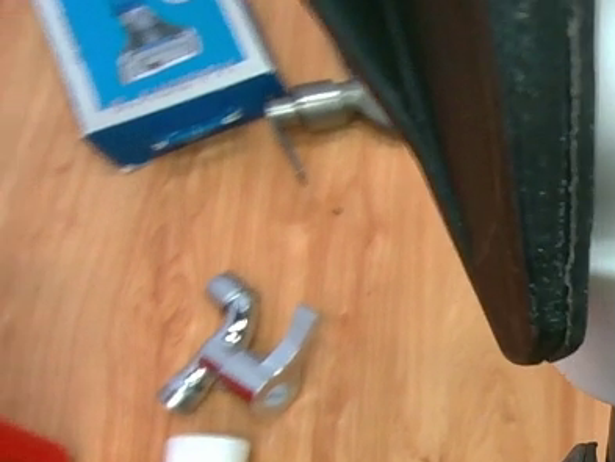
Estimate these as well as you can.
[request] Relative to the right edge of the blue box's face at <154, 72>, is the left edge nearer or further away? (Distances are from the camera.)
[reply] further away
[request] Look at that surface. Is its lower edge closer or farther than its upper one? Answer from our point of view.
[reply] closer
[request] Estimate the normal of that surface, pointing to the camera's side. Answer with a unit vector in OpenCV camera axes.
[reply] (-0.38, -0.51, -0.77)
